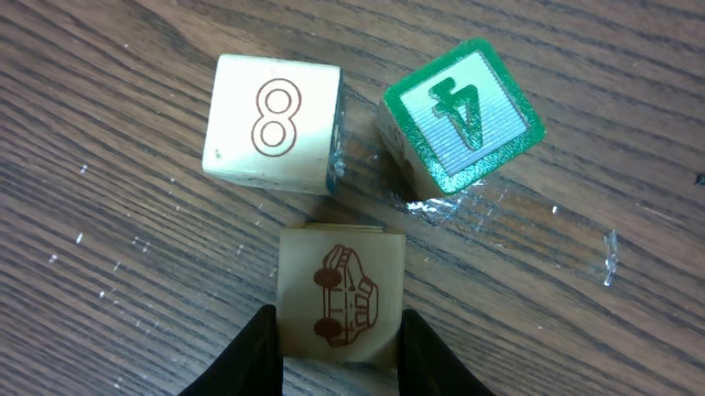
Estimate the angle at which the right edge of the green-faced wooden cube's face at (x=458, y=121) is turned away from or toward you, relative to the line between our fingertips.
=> 1 degree toward.
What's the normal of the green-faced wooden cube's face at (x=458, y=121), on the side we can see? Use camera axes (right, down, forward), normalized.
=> [-0.02, -0.05, -1.00]
